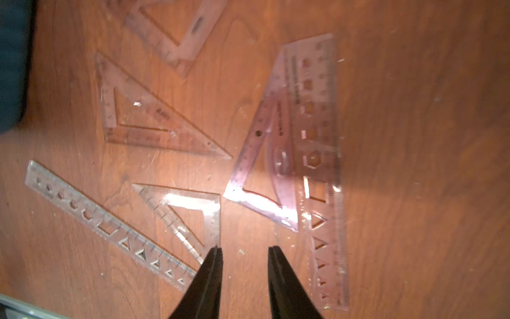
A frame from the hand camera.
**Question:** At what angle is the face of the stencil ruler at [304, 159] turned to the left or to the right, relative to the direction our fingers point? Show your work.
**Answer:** Normal (right, down, forward): x=-0.12, y=0.25, z=-0.96
Fingers: x=-0.02, y=-0.45, z=0.89
Result: left by 9 deg

